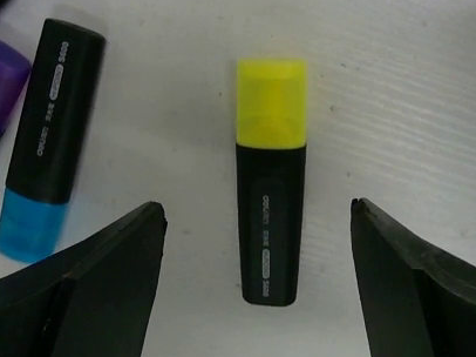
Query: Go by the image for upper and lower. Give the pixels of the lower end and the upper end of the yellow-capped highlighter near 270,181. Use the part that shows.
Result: 267,305 and 274,60
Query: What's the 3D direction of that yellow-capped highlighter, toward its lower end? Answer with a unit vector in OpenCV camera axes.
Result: x=-0.01, y=0.93, z=0.36
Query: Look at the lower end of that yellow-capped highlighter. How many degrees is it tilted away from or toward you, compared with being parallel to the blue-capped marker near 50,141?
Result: Away from me by 4°.
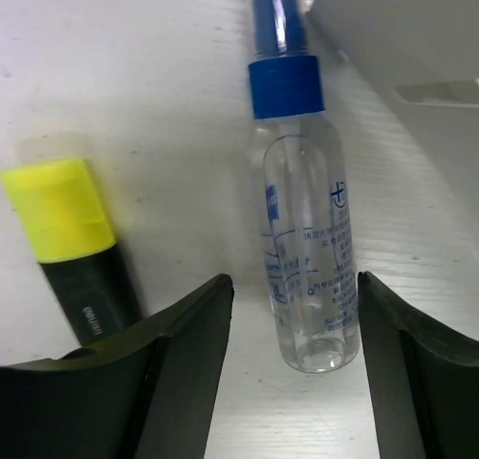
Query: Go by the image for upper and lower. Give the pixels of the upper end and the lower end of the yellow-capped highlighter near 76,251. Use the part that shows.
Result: 37,163 and 113,332
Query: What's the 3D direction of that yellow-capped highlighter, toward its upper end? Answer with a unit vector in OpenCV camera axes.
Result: x=-0.26, y=-0.92, z=-0.30
